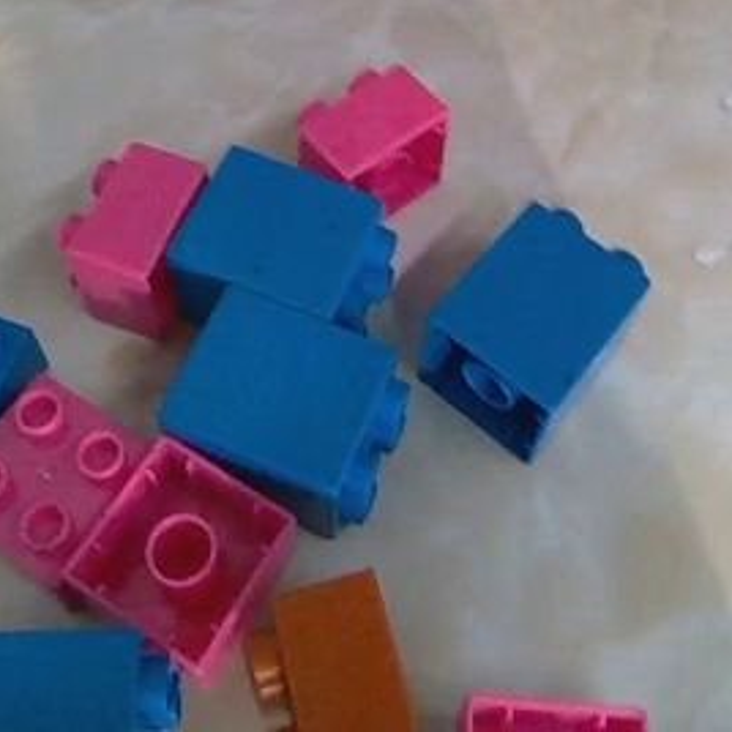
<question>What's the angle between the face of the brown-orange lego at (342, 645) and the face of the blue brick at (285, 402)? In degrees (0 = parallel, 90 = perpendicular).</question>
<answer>2°</answer>
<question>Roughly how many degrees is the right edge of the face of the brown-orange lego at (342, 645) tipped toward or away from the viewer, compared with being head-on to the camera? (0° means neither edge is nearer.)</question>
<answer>toward by 1°</answer>
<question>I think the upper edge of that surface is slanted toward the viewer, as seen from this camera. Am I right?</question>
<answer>no</answer>
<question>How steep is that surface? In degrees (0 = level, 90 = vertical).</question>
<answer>2°</answer>
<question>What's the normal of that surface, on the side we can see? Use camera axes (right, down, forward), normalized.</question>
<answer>(0.01, -0.38, -0.92)</answer>
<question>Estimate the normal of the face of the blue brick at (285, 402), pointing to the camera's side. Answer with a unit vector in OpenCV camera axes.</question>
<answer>(0.03, -0.40, -0.92)</answer>
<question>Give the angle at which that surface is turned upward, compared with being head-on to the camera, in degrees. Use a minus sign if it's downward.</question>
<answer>22</answer>
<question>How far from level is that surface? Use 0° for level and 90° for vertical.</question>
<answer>0°</answer>
